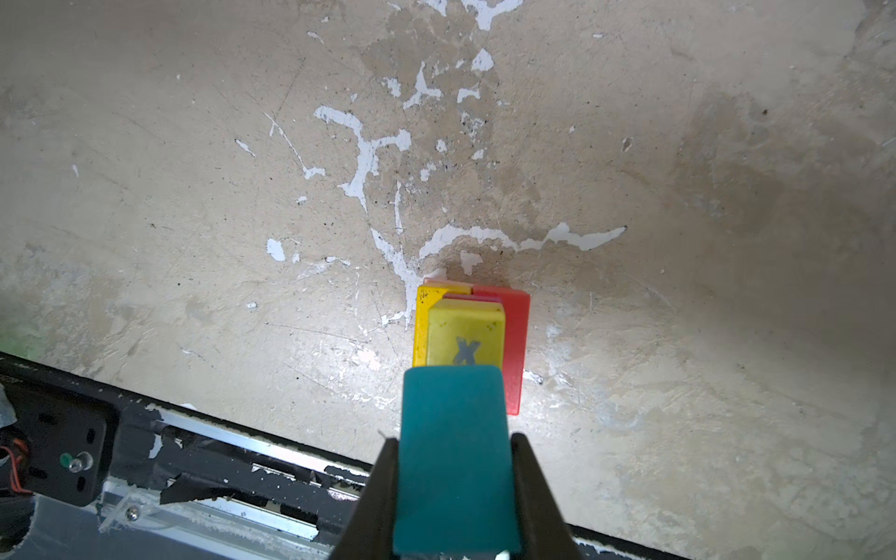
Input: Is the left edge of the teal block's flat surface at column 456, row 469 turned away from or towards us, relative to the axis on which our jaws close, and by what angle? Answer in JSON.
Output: {"direction": "towards", "degrees": 1}
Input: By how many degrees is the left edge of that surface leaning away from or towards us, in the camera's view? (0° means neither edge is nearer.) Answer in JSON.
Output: {"direction": "towards", "degrees": 2}
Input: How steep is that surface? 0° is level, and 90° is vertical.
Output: 38 degrees.
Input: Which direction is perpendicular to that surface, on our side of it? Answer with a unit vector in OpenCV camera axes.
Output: [0.02, -0.57, -0.82]
